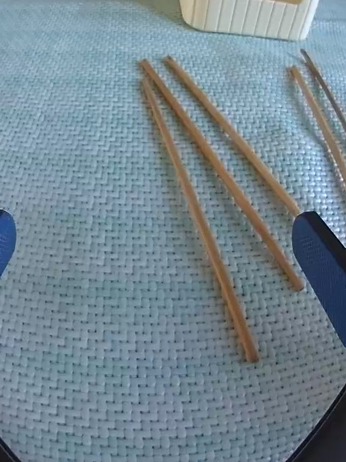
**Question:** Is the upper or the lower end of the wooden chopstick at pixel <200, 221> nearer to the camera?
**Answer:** lower

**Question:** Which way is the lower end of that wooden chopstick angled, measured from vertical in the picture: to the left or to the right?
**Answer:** right

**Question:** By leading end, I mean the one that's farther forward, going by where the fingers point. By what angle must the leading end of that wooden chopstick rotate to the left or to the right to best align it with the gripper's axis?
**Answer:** turn it right by 17 deg

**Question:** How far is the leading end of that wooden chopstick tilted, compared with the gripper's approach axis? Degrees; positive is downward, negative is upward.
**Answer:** -28

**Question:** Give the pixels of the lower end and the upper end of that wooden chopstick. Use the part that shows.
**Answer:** <255, 361> and <142, 79>

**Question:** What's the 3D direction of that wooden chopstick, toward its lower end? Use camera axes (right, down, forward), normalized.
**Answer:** [0.29, 0.86, -0.42]

